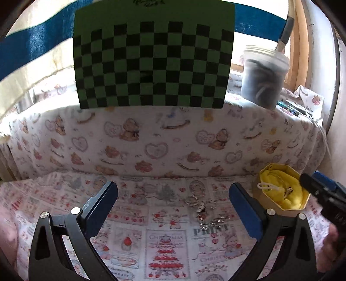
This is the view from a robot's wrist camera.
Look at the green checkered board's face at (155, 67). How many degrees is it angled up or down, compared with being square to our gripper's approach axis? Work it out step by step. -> Normal (right, down, forward): [0.06, 0.59, -0.80]
Fingers: [-0.02, -0.24, 0.97]
Result: down by 23°
